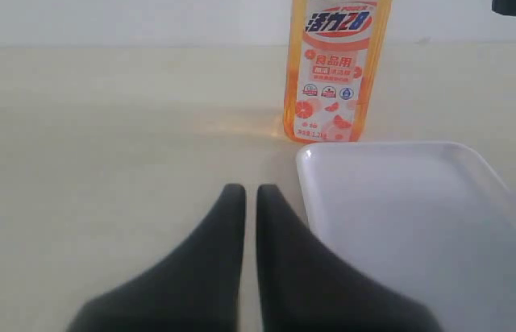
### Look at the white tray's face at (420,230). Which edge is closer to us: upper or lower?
the lower edge

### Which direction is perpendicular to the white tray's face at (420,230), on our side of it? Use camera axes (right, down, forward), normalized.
[0.02, -0.75, -0.66]

